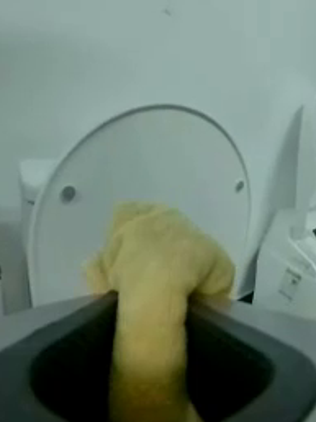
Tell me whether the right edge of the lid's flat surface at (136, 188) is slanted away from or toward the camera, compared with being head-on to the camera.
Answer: Away
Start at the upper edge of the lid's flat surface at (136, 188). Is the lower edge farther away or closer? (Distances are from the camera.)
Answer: Farther away
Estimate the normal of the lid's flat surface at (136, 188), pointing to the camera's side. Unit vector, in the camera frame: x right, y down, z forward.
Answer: x=0.56, y=0.27, z=-0.79
